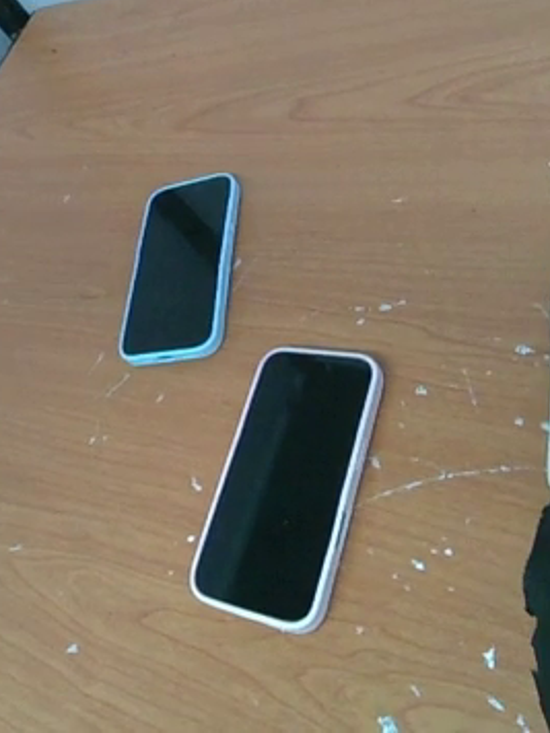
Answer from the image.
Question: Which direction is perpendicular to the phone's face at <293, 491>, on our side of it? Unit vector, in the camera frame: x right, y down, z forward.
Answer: [-0.39, -0.46, -0.80]

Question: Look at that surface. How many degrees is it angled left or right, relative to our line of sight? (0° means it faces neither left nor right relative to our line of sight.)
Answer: 23 deg left

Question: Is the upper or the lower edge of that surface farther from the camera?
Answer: upper

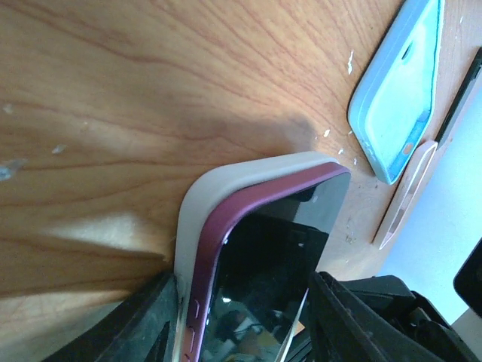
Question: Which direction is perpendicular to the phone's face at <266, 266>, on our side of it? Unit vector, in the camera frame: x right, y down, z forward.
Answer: [0.66, 0.39, -0.64]

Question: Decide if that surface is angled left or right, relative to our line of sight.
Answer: right

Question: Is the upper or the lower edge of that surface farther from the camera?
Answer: lower

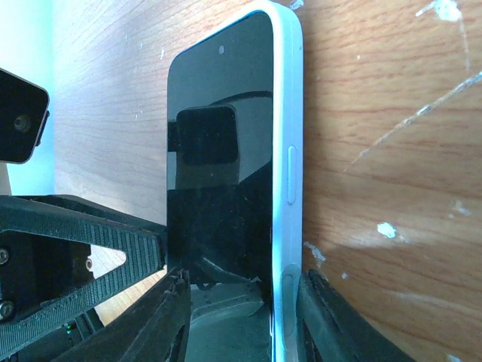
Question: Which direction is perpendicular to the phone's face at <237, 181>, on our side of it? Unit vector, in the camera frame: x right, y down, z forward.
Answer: [-0.75, 0.01, -0.66]

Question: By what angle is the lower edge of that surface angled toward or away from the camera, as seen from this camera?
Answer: 1 deg away

